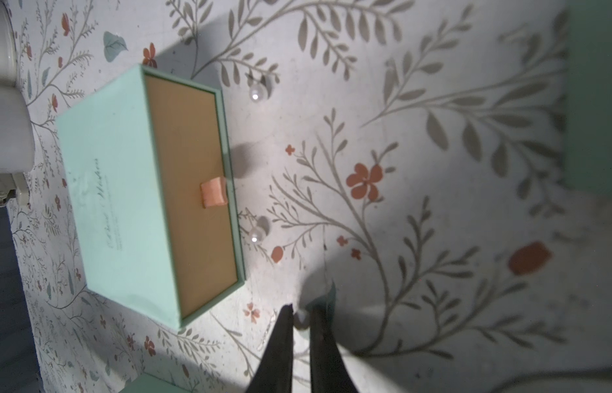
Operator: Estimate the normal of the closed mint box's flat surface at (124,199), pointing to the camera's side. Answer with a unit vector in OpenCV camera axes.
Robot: [-0.47, 0.15, -0.87]
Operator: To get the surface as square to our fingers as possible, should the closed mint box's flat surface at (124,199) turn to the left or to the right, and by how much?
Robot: Turn it right by 29°.
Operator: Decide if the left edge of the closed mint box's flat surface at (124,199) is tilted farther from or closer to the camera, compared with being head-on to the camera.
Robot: Farther.
